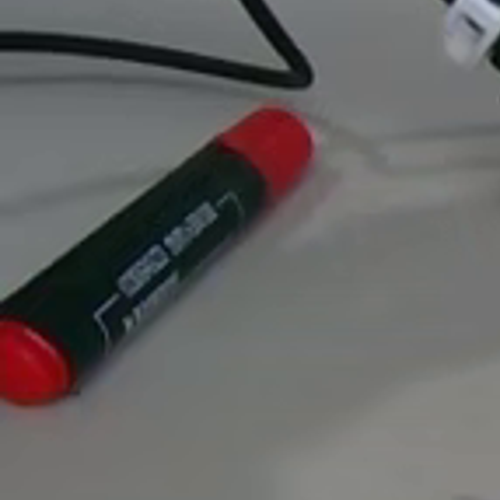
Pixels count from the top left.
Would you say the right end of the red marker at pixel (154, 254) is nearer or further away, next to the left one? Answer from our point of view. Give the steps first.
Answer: Ends: right (293, 115); left (7, 400)
Axis, left to right (right, down, forward): x=0.41, y=-0.50, z=0.76
Result: Further away
